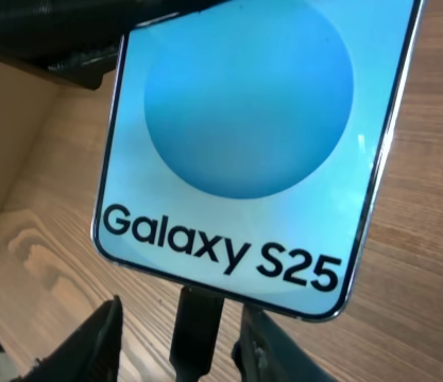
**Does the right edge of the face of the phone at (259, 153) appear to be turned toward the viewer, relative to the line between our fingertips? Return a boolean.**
true

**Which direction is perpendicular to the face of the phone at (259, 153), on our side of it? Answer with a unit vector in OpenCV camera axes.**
(-0.22, 0.01, -0.98)

